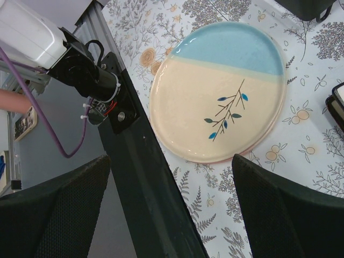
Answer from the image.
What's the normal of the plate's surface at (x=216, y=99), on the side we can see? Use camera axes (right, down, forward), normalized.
[-0.57, -0.19, -0.80]

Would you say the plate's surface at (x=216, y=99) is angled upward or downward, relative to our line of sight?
Up.

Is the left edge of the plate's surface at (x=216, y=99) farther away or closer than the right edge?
Farther away.

